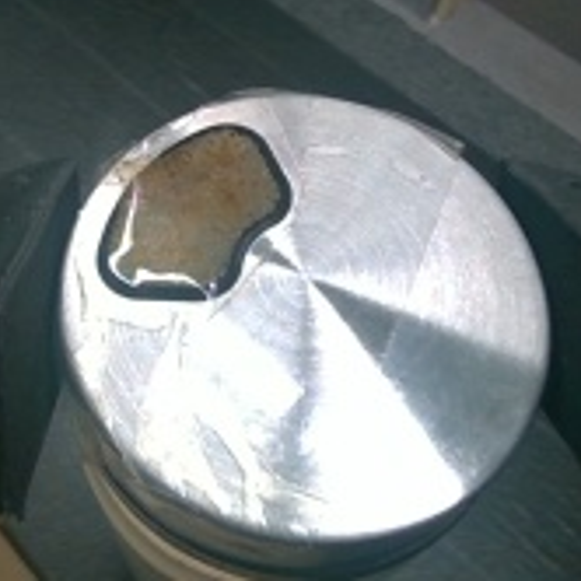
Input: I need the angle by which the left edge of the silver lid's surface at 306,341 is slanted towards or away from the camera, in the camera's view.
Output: towards by 6 deg
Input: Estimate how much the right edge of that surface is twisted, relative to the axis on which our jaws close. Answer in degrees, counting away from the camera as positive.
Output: -1
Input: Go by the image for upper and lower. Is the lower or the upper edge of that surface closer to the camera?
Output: lower
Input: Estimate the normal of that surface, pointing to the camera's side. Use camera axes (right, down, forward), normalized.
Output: x=0.08, y=-0.42, z=-0.90
